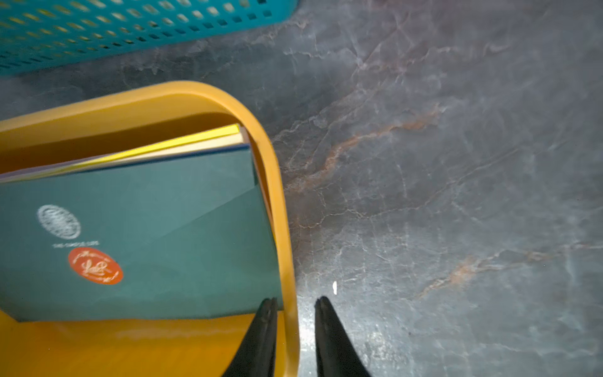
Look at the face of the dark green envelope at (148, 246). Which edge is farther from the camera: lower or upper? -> The lower edge.
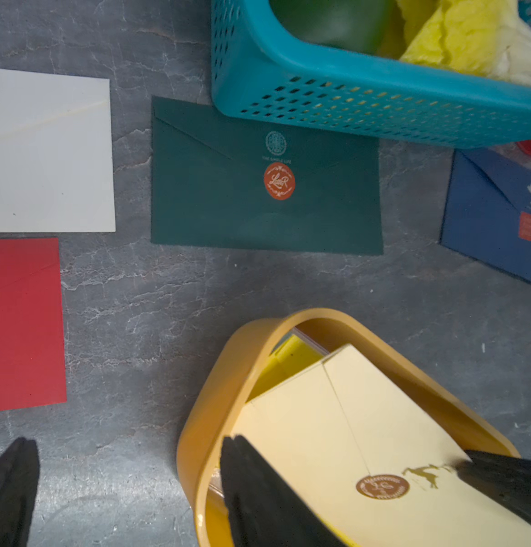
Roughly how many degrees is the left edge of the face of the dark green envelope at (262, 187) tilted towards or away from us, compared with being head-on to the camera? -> Towards us by 36 degrees.
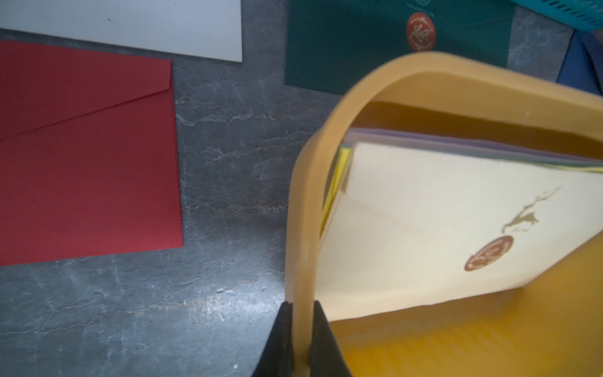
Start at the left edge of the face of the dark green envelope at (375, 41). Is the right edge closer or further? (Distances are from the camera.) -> Further.
